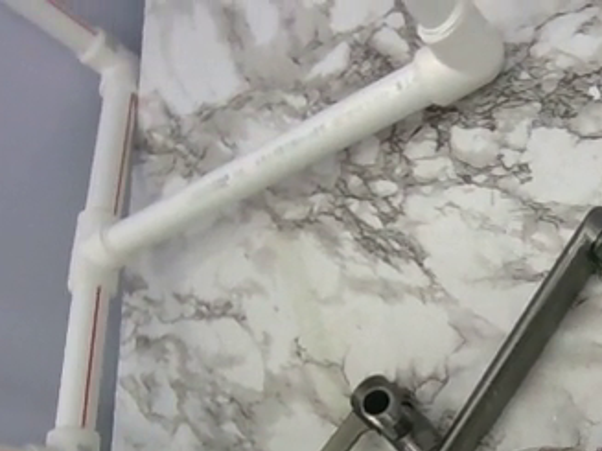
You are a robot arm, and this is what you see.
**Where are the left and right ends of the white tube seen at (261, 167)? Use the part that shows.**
(88, 258) and (425, 83)

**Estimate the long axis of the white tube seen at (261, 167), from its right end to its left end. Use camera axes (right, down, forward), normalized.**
x=-0.71, y=0.34, z=0.61

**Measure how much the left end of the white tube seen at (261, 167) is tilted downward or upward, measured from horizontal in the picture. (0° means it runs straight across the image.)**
down by 27 degrees

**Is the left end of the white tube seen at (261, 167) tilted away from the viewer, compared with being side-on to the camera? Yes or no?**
yes

